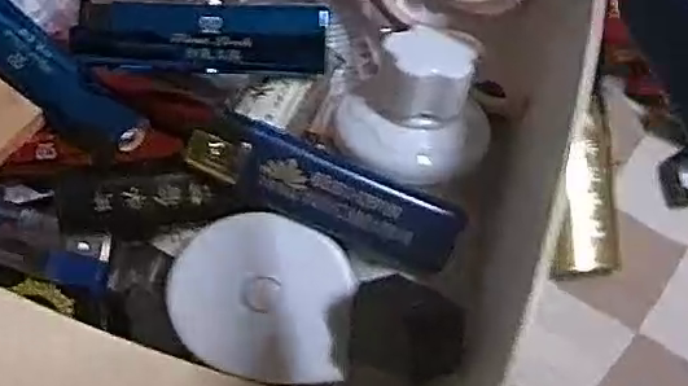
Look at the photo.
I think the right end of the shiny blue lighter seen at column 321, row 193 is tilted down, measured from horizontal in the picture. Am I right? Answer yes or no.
yes
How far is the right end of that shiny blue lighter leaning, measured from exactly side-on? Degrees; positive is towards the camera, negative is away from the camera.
-1
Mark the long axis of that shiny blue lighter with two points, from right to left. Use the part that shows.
column 453, row 250 and column 193, row 128
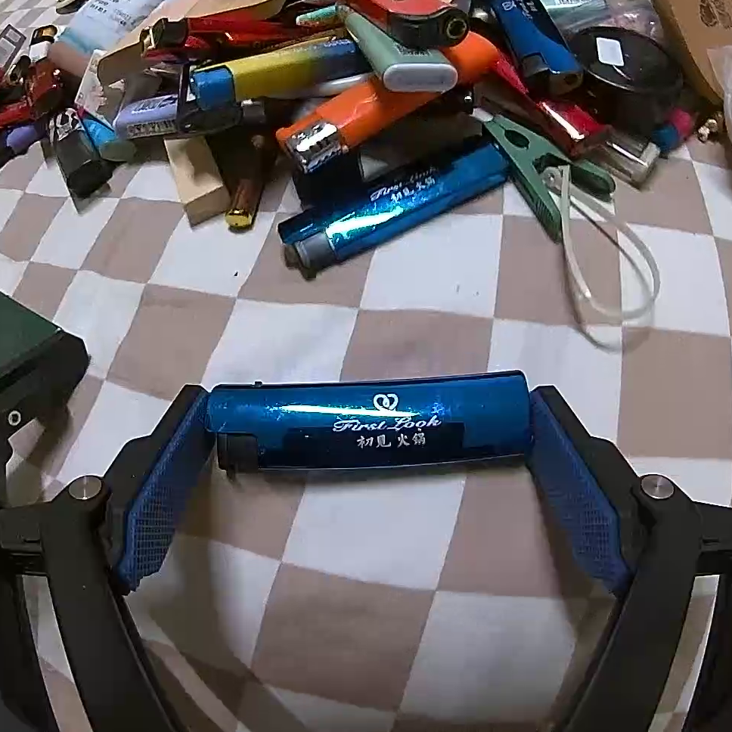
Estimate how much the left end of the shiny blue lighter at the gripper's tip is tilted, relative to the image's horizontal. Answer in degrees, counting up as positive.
-1
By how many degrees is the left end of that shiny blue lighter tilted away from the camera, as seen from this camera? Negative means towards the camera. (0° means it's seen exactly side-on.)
-1
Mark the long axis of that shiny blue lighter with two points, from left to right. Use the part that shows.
column 206, row 423 and column 530, row 415
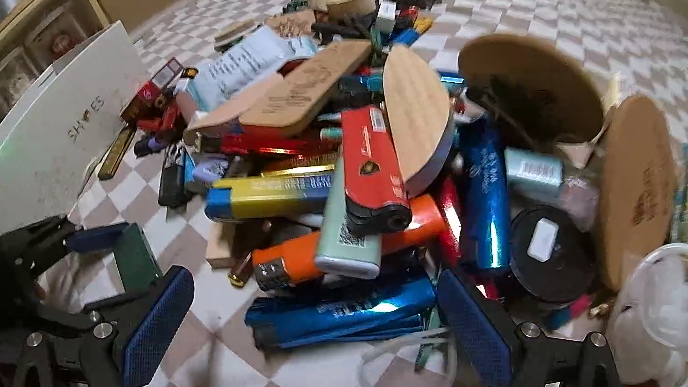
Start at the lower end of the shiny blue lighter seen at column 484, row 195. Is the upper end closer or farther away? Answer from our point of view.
farther away
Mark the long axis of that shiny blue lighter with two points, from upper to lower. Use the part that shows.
column 478, row 116 and column 483, row 274
